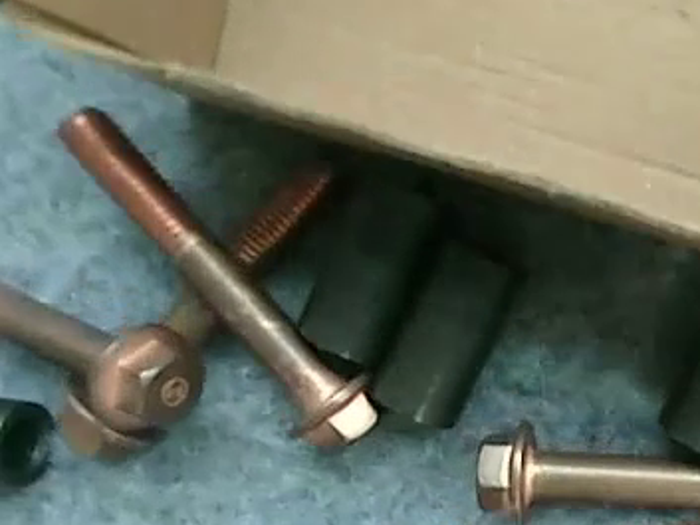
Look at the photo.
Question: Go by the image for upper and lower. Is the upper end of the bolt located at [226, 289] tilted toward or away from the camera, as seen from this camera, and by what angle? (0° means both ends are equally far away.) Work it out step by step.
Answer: Ends: upper [72, 116]; lower [359, 437]
Axis, lower to upper (right, down, forward): [-0.62, -0.76, 0.18]
Result: 14 degrees away

